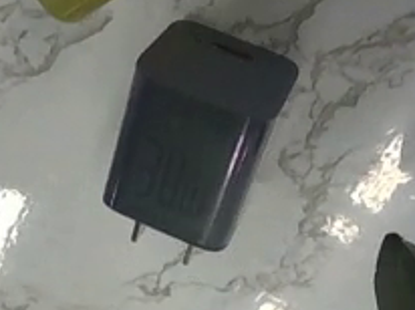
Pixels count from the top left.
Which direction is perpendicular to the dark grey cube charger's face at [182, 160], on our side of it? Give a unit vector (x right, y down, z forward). [-0.27, 0.46, -0.84]
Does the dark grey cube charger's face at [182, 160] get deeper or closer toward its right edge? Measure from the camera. Closer
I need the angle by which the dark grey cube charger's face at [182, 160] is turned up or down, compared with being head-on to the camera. 29° down
